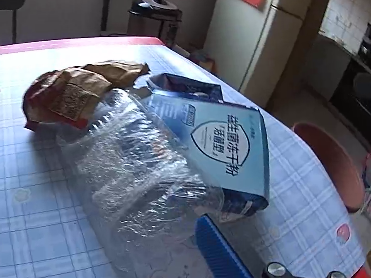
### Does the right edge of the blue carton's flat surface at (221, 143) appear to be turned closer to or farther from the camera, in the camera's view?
Farther from the camera.

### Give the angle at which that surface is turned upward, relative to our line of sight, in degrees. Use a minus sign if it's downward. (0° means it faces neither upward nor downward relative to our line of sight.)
42

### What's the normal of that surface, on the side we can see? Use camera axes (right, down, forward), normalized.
[0.12, -0.66, -0.74]

